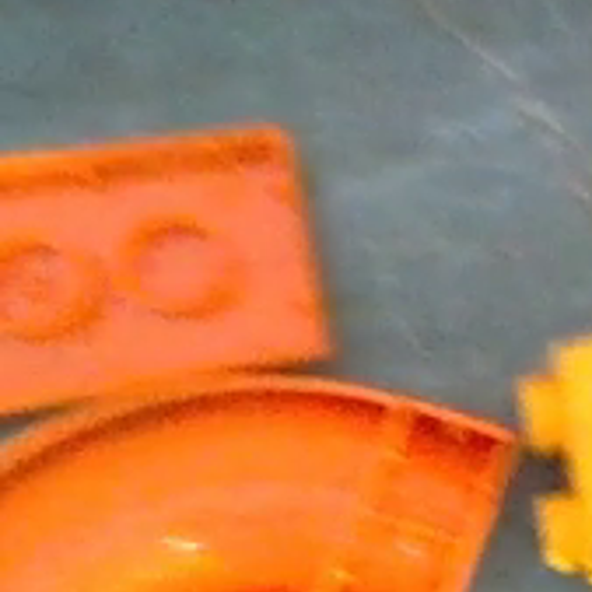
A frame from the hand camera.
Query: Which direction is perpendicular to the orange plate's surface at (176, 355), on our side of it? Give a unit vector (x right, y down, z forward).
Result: x=-0.13, y=-0.17, z=-0.98
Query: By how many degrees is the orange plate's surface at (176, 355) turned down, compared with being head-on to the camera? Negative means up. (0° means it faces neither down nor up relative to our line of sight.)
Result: -8
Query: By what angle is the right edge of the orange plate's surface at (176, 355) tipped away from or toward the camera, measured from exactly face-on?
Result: Toward the camera by 11 degrees.
